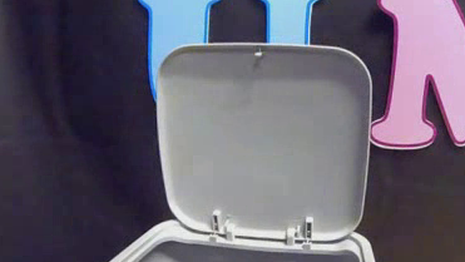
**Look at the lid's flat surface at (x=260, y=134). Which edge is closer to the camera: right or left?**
Right.

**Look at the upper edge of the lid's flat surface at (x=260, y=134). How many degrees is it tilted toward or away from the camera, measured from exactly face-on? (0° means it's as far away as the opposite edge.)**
Toward by 15°.

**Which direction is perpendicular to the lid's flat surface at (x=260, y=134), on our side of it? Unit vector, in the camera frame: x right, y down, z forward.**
(-0.24, 0.25, -0.94)

